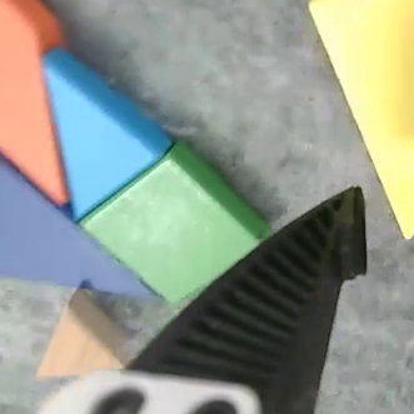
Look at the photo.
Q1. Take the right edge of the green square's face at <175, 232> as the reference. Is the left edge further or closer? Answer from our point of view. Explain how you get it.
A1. Normal (right, down, forward): x=-0.33, y=0.52, z=-0.79
Result: further

